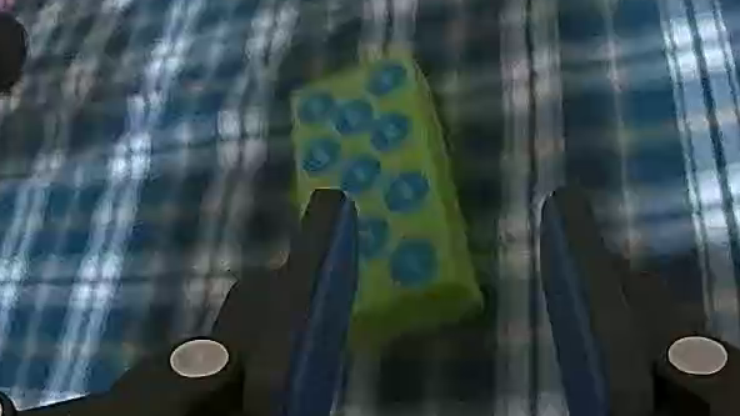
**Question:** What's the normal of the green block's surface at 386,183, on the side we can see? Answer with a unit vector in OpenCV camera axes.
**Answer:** x=-0.42, y=-0.44, z=-0.79

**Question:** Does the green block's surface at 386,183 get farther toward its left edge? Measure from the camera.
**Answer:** yes

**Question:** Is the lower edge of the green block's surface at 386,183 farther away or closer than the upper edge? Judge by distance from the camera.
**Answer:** closer

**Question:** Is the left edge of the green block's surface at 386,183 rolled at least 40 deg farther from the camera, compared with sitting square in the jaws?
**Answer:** no

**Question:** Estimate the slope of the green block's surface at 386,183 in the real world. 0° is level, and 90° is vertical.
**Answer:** 2 deg

